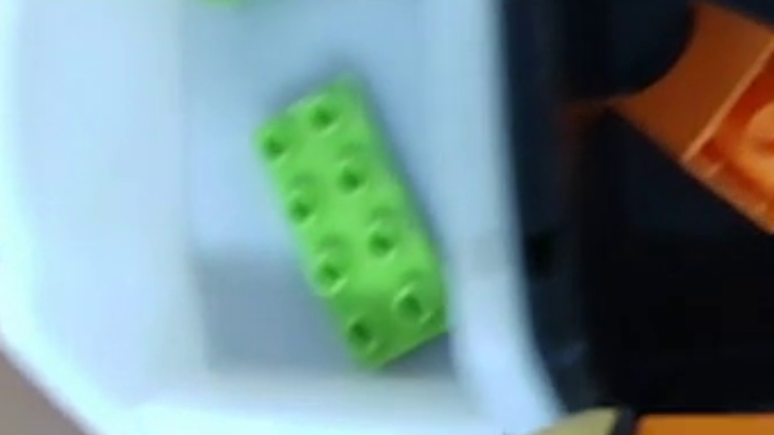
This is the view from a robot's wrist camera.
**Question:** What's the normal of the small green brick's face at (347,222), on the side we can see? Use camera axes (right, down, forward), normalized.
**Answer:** (-0.31, 0.00, -0.95)

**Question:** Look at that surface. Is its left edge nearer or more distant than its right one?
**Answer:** More distant

